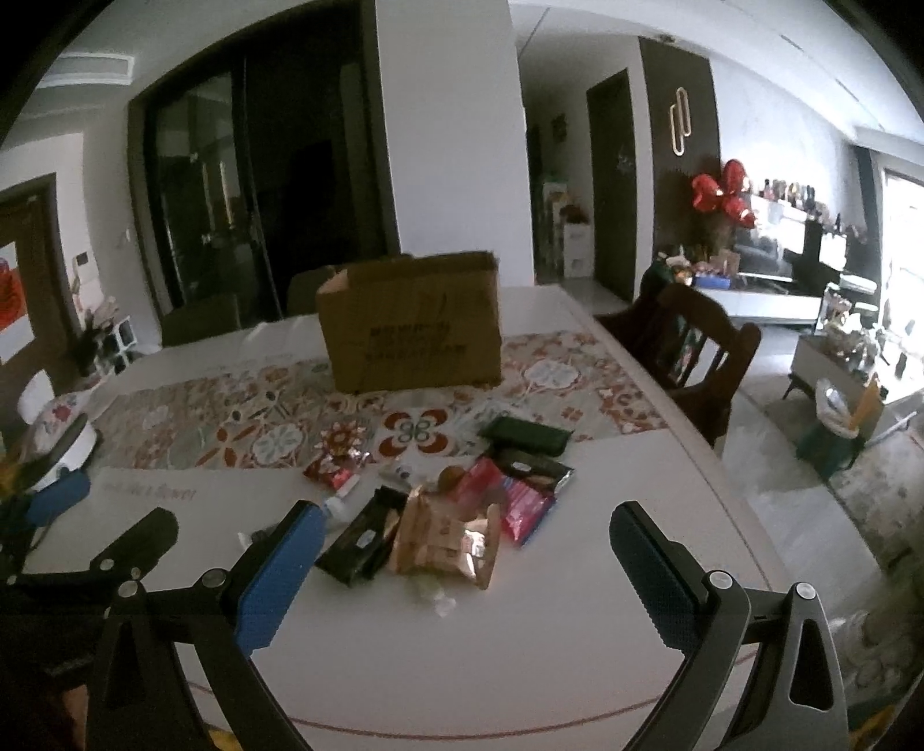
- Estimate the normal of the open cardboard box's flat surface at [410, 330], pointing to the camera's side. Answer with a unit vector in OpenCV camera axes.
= (-0.03, 0.51, -0.86)
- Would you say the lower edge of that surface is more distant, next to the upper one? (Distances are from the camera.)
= yep
